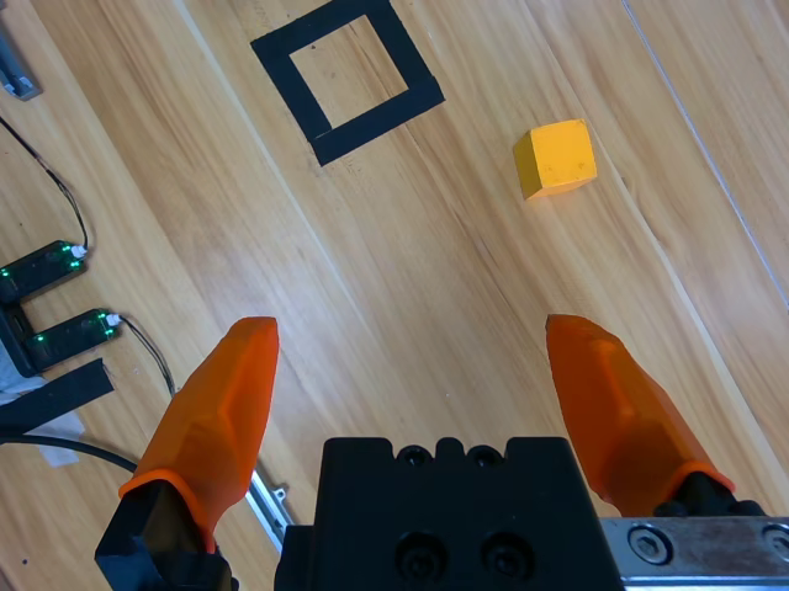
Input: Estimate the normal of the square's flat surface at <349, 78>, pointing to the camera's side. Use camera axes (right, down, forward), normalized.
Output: (0.06, -0.01, -1.00)
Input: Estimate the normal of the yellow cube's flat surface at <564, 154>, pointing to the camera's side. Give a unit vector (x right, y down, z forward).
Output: (0.05, 0.00, -1.00)
